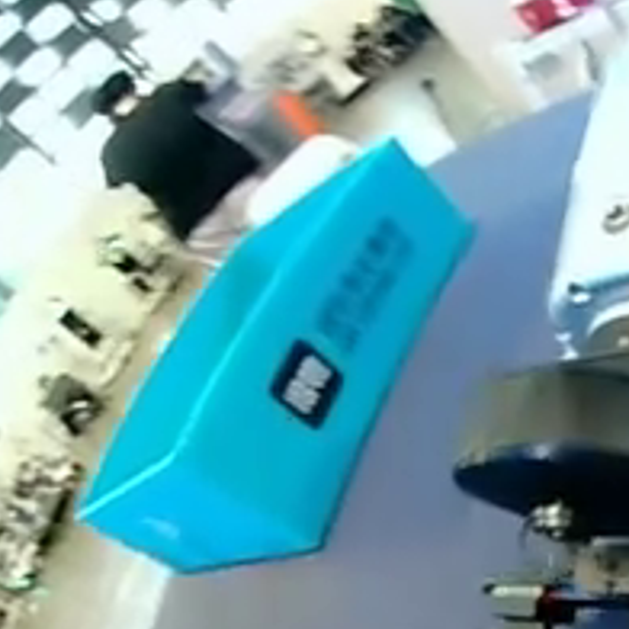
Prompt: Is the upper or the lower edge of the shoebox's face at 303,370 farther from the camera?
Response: upper

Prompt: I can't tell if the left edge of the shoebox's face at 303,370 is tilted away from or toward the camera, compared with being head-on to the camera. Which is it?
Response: toward

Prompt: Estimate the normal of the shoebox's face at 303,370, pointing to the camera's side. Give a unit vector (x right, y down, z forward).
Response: (0.56, -0.29, -0.78)

